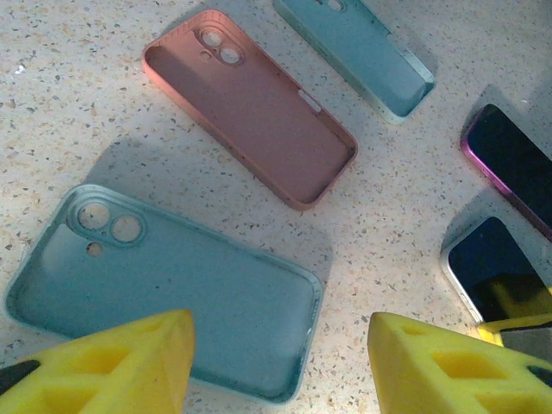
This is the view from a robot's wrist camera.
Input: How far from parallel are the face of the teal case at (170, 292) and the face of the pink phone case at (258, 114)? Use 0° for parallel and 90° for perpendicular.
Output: 1 degree
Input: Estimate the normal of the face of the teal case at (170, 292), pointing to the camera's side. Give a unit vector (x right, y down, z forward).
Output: (0.32, -0.32, -0.89)
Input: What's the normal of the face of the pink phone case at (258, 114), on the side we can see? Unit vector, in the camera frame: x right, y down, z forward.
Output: (0.32, -0.31, -0.90)
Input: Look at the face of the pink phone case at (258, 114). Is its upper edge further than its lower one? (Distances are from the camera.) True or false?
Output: true
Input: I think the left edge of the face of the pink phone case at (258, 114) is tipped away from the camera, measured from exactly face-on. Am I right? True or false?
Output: false
